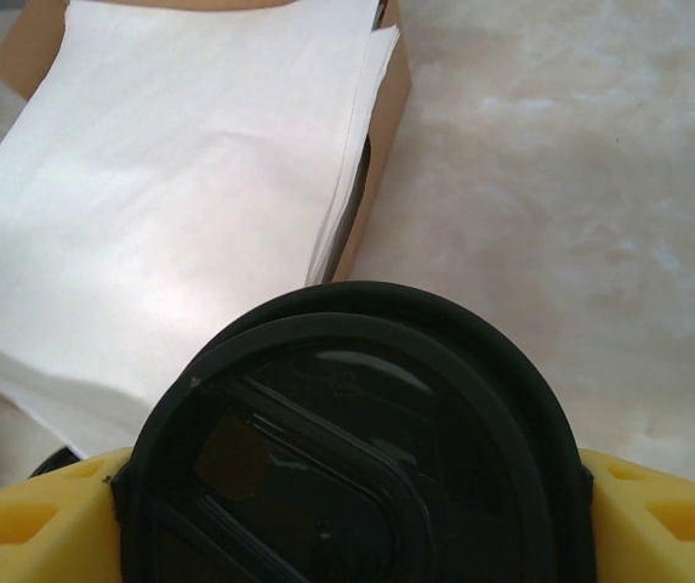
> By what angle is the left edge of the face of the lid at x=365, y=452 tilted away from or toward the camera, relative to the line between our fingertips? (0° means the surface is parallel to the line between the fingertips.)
17° away
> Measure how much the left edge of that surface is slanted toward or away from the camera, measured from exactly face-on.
16° away
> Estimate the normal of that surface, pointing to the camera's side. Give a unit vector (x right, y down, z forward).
(-0.31, -0.17, -0.94)
